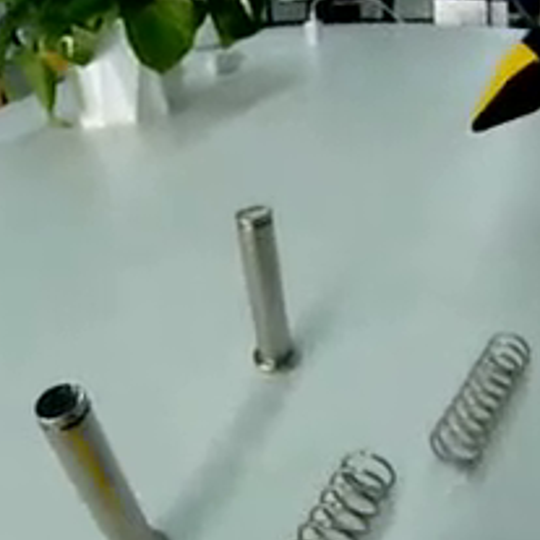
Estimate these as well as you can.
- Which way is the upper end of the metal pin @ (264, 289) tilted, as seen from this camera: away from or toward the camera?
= toward the camera
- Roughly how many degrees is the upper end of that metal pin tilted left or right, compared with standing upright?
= 0°
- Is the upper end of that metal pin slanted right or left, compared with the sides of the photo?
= left
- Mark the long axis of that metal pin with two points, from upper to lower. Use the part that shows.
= (252, 206) and (278, 371)
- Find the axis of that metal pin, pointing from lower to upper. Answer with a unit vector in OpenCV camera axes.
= x=-0.13, y=-0.86, z=-0.50
